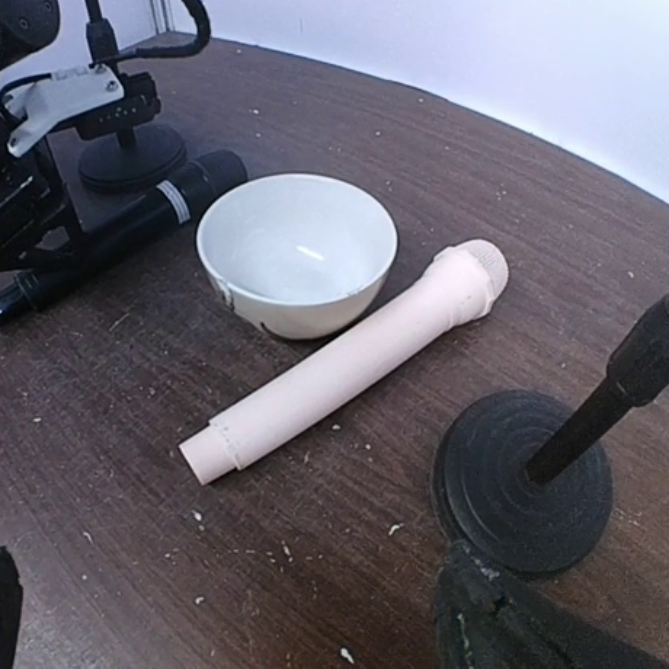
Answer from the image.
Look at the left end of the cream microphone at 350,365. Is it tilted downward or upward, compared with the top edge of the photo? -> Downward.
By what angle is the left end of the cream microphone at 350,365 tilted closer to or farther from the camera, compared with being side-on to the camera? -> Closer to the camera by 25°.
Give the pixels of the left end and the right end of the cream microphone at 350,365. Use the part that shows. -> 190,466 and 503,256
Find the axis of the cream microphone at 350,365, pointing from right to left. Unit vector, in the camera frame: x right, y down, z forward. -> x=-0.79, y=0.50, z=-0.37
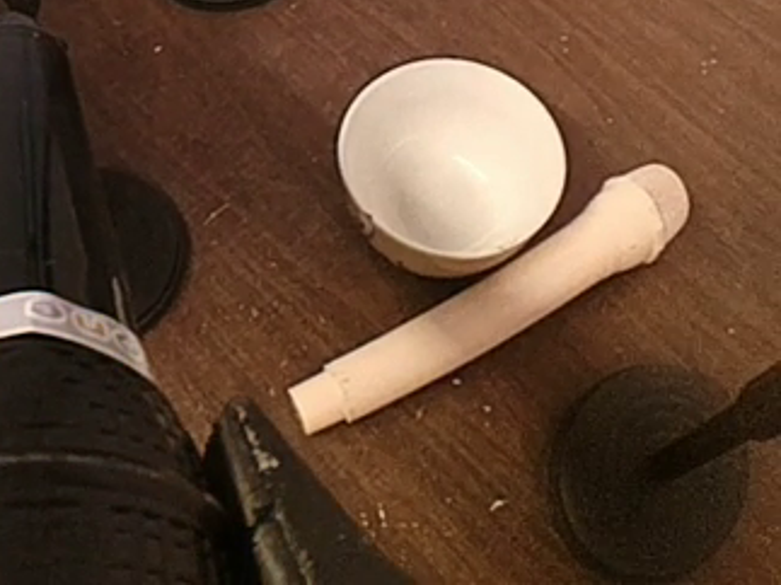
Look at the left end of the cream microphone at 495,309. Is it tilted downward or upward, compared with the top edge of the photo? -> Downward.
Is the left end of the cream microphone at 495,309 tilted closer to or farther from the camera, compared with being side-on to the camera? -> Closer to the camera.
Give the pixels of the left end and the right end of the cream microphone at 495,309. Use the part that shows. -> 297,413 and 683,184
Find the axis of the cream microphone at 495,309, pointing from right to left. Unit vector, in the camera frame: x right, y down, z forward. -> x=-0.87, y=0.43, z=-0.23
